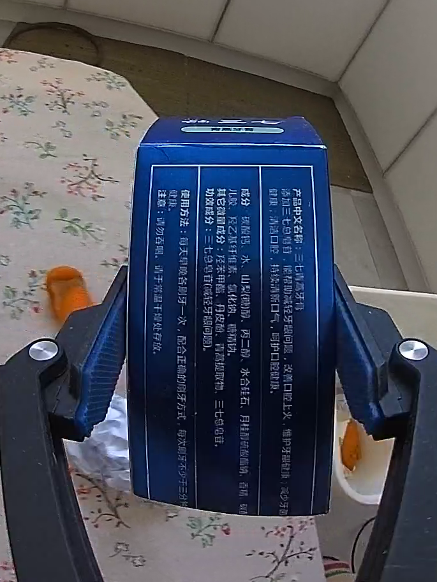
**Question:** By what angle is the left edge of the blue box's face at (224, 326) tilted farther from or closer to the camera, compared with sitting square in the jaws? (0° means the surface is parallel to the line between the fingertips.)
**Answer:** Farther by 4°.

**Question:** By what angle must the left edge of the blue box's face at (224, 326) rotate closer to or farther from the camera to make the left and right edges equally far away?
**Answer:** Turn it closer to the camera by 4°.

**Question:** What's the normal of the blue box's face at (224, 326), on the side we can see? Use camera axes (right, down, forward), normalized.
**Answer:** x=-0.08, y=-0.01, z=-1.00

